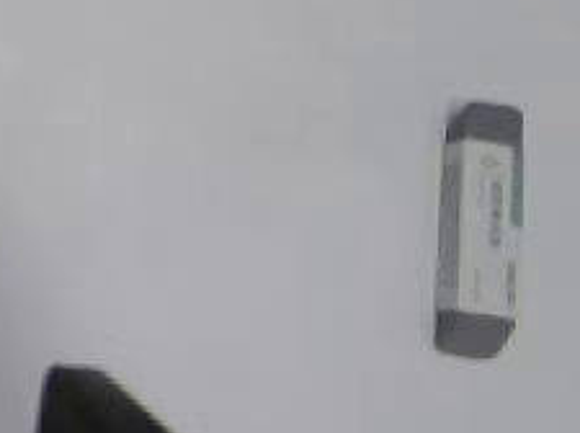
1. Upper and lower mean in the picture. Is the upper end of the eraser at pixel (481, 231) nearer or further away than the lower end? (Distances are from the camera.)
Further away.
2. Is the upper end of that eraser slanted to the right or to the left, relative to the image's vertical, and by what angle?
4° right.
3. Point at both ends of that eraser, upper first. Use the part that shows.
(489, 105) and (472, 358)
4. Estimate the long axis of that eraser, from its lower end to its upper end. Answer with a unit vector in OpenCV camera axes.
x=0.10, y=-0.98, z=0.15
